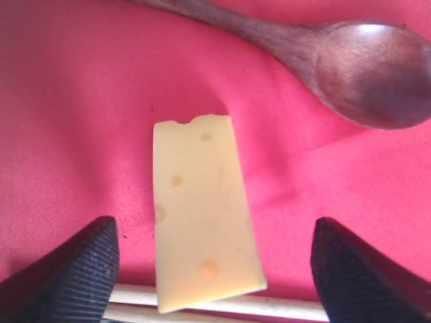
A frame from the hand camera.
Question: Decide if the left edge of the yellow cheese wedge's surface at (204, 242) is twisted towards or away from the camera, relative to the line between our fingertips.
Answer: away from the camera

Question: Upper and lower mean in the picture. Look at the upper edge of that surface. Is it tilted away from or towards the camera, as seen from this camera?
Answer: away from the camera

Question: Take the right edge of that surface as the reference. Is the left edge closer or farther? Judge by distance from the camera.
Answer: farther

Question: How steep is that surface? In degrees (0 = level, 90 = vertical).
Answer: 34 deg

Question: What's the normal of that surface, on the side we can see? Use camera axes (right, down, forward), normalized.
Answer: [-0.14, -0.44, -0.89]

